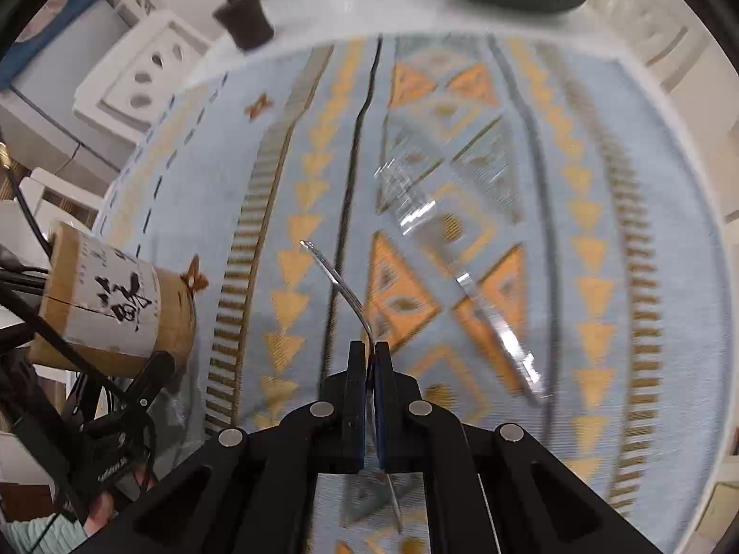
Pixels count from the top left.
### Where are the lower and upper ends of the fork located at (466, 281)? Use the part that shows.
(543, 400) and (377, 169)

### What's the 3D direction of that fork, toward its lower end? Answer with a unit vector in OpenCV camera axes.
(0.50, 0.79, -0.36)

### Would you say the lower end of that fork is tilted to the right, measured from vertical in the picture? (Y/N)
Y

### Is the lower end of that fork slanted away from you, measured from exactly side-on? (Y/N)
N

